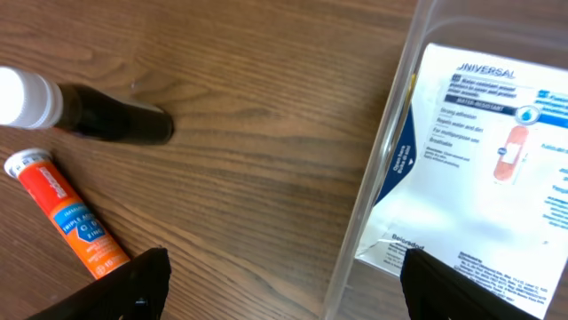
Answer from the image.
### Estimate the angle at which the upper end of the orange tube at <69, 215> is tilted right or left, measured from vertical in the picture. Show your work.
Ends: upper <21, 151>; lower <113, 272>
Result: left by 37 degrees

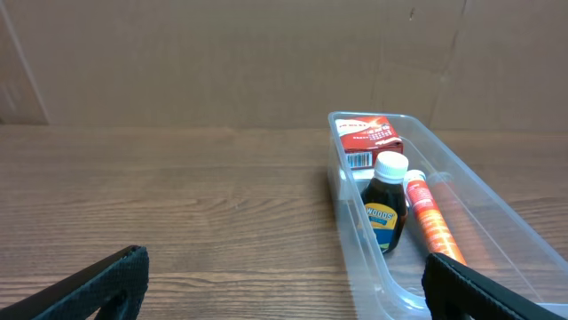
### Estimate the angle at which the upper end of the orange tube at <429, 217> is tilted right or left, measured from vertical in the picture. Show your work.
Ends: upper <407, 172>; lower <454, 267>
Result: left by 26 degrees

